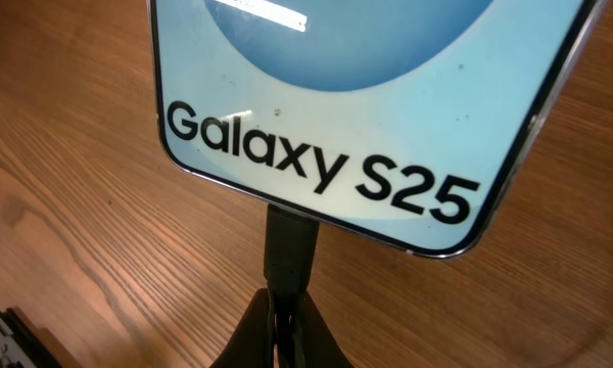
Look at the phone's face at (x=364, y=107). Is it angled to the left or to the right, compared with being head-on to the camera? To the left
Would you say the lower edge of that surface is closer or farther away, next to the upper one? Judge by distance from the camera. Farther away
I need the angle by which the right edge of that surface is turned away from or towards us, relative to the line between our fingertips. 23 deg towards us
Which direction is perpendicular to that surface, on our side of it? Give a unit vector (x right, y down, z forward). x=-0.34, y=0.36, z=-0.87
